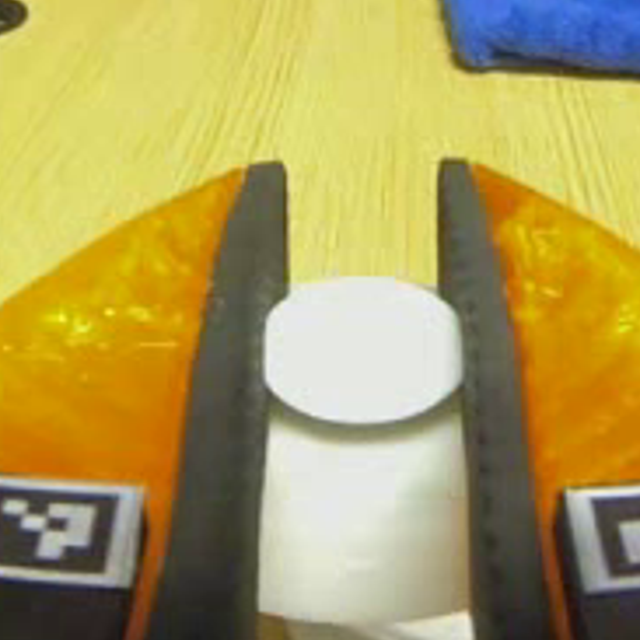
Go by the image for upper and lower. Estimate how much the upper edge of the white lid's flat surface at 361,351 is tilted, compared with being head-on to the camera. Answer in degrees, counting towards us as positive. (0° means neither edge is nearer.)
-40
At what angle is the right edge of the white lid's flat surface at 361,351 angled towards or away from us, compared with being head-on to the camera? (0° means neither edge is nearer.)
towards by 1 degree
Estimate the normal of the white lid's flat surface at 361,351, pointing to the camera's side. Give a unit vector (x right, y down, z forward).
(-0.03, -0.66, -0.75)
